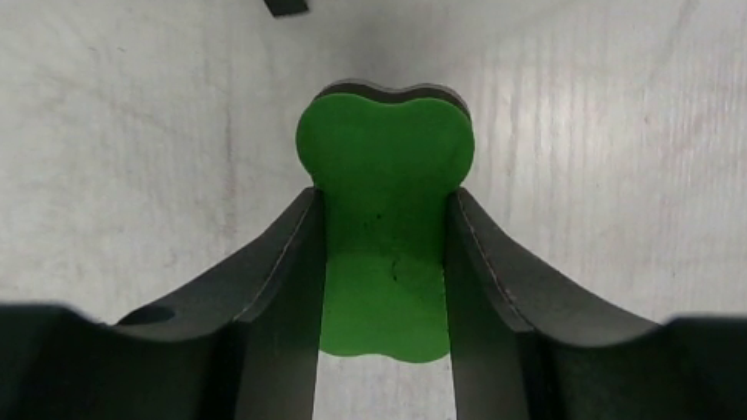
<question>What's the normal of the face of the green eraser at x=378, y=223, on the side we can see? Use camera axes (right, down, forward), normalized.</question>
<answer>(-0.05, 0.45, -0.89)</answer>
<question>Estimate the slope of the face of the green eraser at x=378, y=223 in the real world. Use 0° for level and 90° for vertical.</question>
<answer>12 deg</answer>
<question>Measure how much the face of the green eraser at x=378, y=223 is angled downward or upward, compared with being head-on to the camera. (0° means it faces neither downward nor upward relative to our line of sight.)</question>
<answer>28 deg down</answer>
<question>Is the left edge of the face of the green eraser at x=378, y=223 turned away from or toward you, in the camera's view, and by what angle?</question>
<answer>3 deg away</answer>
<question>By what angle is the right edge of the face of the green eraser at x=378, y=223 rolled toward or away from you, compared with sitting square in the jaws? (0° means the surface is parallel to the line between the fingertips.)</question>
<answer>1 deg toward</answer>
